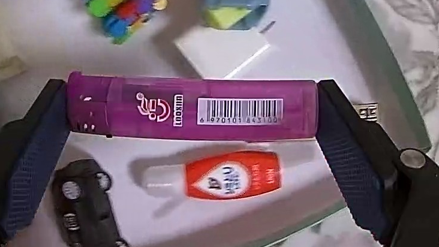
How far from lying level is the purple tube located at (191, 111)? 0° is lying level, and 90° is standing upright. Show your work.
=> Ends: right (317, 113); left (65, 99)
Axis, left to right (right, down, forward): x=0.99, y=0.04, z=0.09
Up: x=0.05, y=-0.08, z=-1.00
Result: 2 degrees
